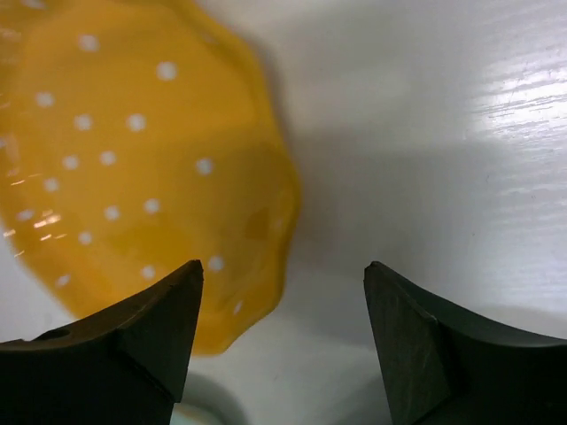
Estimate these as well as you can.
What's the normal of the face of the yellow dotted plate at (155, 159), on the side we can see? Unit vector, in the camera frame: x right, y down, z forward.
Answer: [-0.35, 0.30, -0.89]
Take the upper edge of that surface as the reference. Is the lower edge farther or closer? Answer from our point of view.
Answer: farther
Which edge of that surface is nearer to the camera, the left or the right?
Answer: the right edge
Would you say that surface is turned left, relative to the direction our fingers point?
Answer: yep
